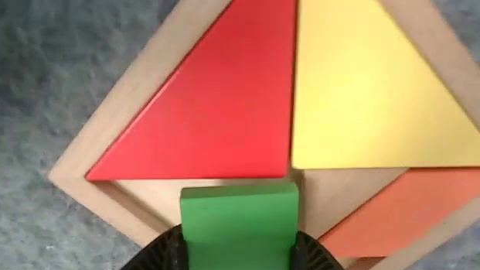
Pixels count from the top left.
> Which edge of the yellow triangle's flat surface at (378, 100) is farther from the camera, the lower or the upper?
lower
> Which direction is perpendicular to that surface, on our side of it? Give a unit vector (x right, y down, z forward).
(0.02, 0.32, -0.95)
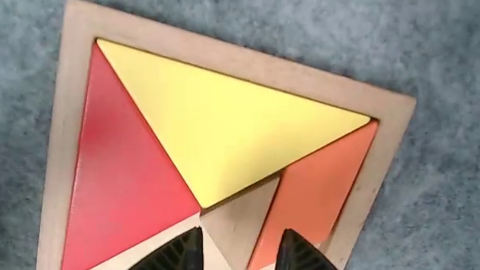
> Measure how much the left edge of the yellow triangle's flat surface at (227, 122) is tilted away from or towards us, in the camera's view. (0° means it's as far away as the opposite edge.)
0 degrees
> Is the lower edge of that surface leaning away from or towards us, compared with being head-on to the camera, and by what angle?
11 degrees away
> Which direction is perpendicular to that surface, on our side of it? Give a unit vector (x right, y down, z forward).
(0.04, 0.22, -0.98)
